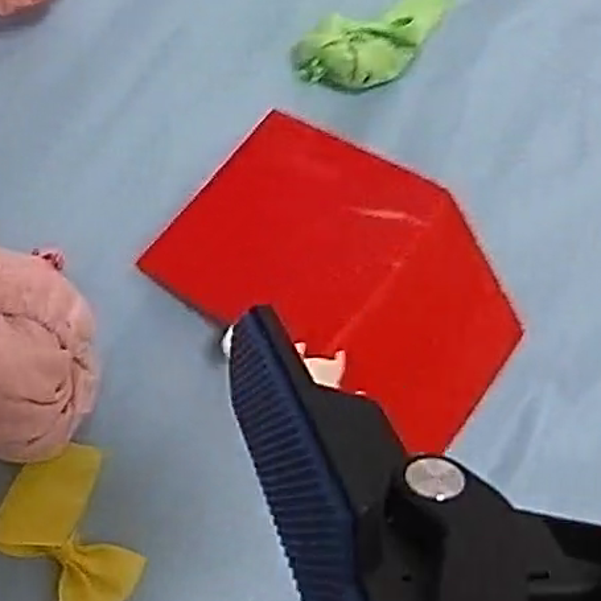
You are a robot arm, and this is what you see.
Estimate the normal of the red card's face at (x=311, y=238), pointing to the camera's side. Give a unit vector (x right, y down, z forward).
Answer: [-0.14, -0.47, -0.87]
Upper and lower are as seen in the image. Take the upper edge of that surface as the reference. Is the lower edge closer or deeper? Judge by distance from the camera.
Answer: closer
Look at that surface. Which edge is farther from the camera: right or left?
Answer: left
